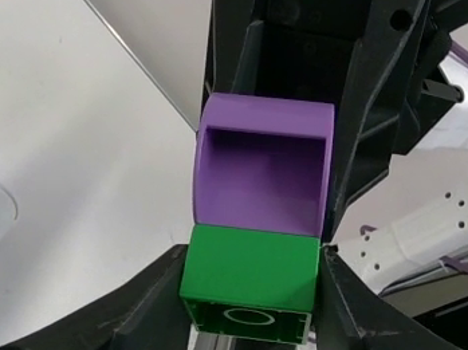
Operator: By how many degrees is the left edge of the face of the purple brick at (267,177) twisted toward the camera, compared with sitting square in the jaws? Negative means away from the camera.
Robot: -2
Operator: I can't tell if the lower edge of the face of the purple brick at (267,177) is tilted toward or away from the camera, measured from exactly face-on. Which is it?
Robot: toward the camera
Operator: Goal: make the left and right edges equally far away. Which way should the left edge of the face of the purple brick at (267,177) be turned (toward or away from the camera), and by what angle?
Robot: turn it toward the camera by 2°
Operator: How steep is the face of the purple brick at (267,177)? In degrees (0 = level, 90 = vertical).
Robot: 63°
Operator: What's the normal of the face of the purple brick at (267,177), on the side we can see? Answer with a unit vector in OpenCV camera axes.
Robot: (-0.10, -0.29, -0.95)
